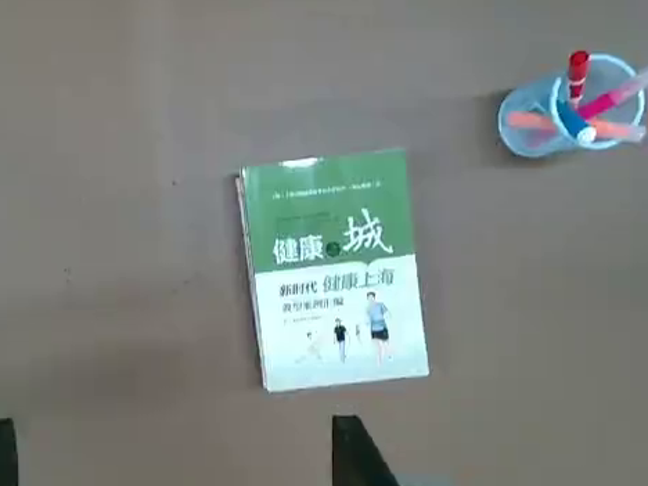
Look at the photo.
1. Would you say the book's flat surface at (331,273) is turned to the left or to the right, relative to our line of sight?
To the right
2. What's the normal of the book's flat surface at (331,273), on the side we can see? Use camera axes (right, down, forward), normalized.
x=0.22, y=0.05, z=-0.97
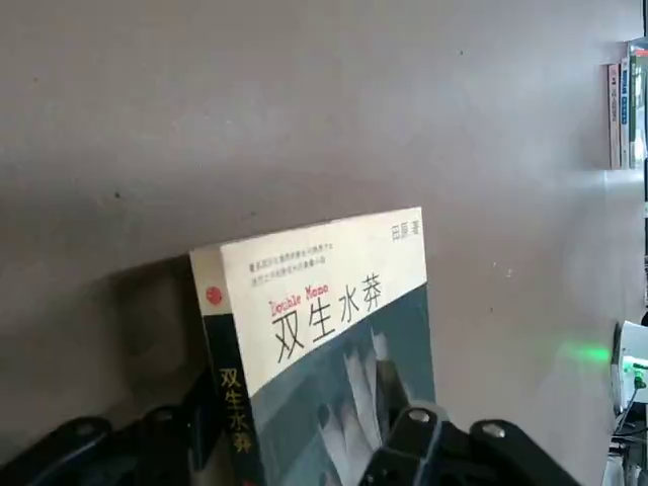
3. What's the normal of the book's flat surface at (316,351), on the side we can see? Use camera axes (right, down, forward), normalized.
x=0.82, y=-0.07, z=-0.57
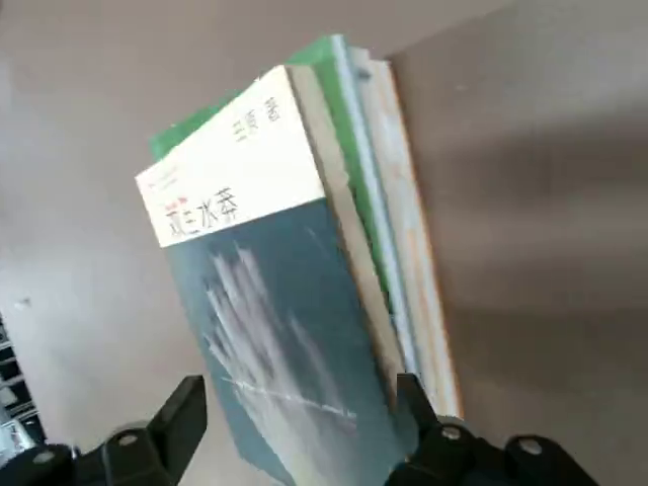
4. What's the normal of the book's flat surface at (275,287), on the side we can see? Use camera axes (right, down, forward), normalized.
x=-0.69, y=0.29, z=-0.66
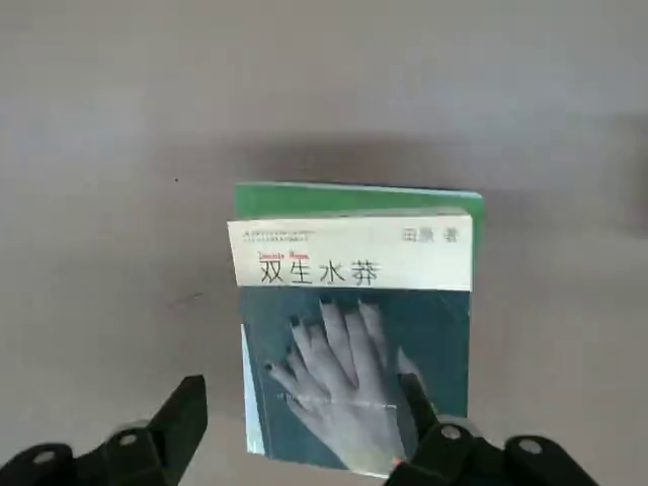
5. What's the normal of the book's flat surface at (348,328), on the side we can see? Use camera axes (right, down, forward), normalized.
x=-0.24, y=0.29, z=-0.93
